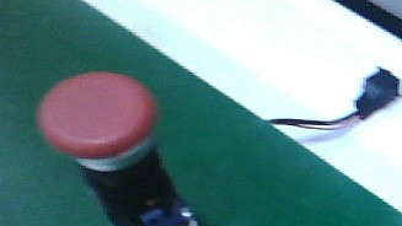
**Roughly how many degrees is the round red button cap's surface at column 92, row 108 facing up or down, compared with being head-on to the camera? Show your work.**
Normal (right, down, forward): x=-0.10, y=-0.65, z=-0.76
Result: 41° up

